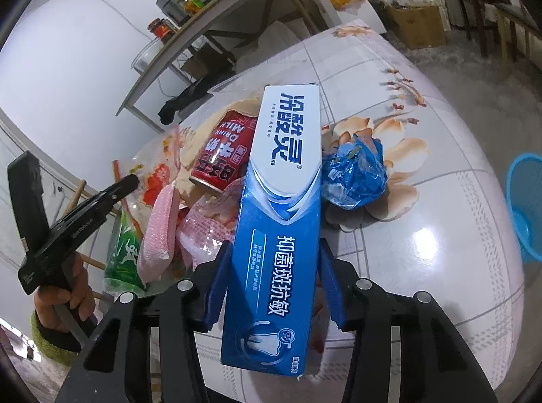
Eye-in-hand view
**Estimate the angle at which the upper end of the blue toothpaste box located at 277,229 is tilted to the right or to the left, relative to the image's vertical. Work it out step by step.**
Ends: upper 291,82; lower 263,374
Result: 5° to the right

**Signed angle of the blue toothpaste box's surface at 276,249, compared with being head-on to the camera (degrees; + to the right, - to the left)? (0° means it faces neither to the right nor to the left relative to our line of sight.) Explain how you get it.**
Normal (right, down, forward): [-0.11, -0.39, -0.92]
Result: -5

